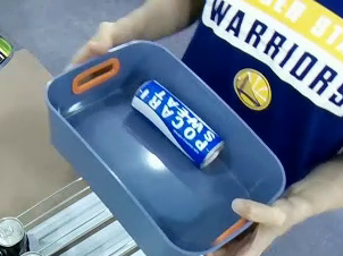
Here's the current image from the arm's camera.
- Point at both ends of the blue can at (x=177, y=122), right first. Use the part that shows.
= (x=215, y=158) and (x=139, y=87)
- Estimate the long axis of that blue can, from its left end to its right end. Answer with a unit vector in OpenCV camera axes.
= [0.70, 0.66, -0.27]
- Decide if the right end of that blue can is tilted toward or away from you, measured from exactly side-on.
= toward
